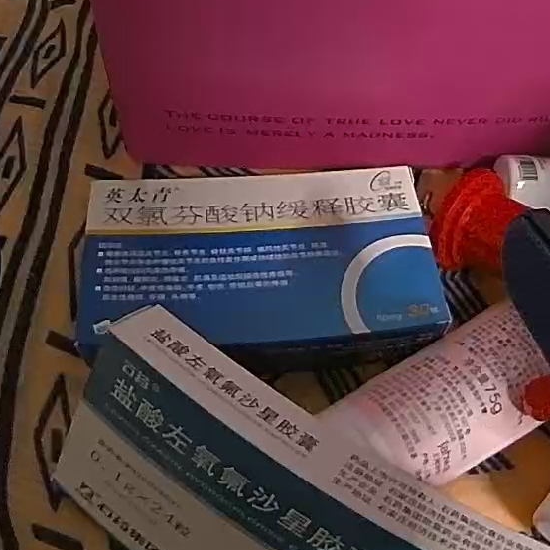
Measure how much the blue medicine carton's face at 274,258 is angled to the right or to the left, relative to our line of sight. To the right by 3 degrees.
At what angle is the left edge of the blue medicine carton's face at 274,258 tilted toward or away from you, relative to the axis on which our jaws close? 0 degrees.
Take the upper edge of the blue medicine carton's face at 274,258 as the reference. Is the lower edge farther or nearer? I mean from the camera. Nearer.
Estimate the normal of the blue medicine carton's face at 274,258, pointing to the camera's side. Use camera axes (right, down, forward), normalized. (0.04, -0.45, -0.89)
